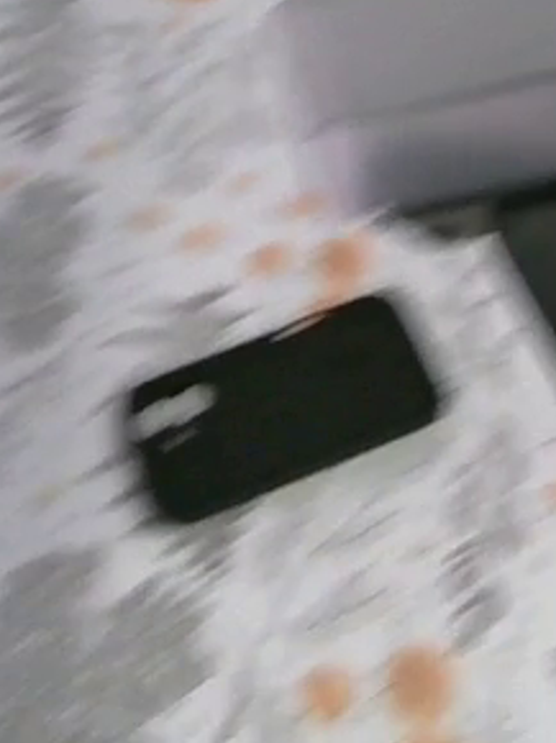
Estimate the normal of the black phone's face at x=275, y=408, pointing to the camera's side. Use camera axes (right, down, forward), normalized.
(-0.18, -0.46, -0.87)
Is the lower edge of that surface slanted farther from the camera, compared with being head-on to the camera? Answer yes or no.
No.
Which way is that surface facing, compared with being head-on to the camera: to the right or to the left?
To the left.
